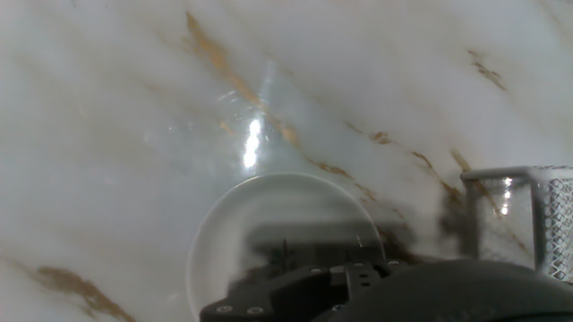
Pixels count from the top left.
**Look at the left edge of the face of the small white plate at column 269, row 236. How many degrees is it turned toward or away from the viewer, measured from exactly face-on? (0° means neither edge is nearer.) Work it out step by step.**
Normal (right, down, forward): x=0.05, y=-0.05, z=-1.00
Result: Toward the viewer by 1°

